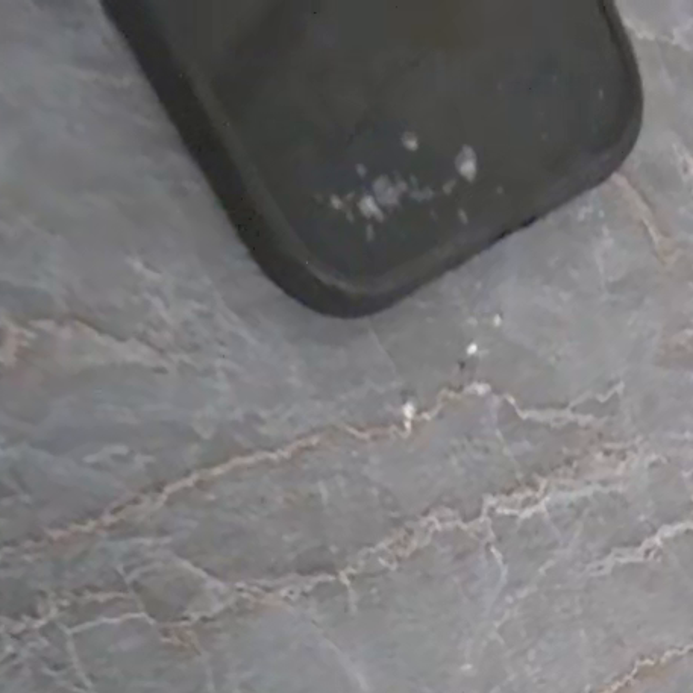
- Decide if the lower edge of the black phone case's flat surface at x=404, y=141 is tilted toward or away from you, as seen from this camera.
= Toward me
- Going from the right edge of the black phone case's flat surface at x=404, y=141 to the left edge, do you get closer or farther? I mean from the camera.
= Closer
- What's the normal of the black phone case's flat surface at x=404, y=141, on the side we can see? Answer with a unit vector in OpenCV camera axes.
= x=0.37, y=-0.33, z=-0.87
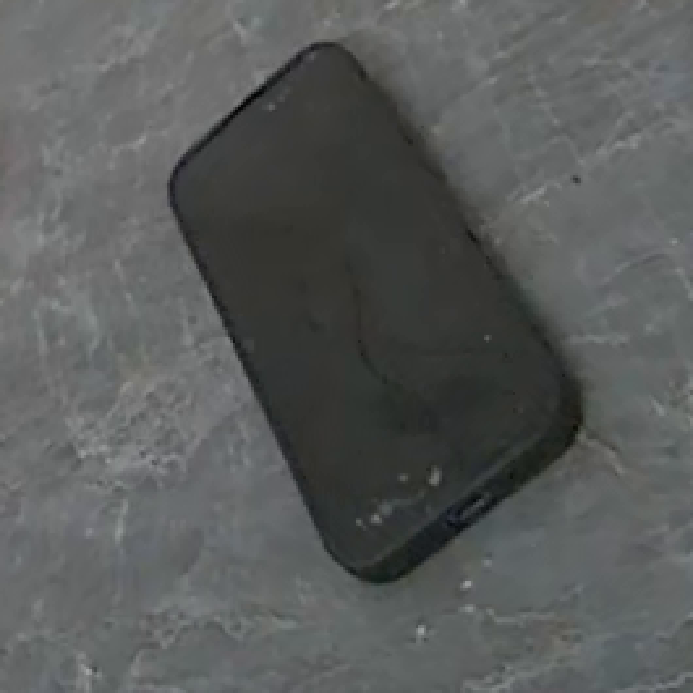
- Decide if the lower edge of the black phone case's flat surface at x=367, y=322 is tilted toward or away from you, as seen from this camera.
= Toward me
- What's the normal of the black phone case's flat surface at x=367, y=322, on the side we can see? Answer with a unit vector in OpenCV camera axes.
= x=-0.56, y=-0.44, z=-0.70
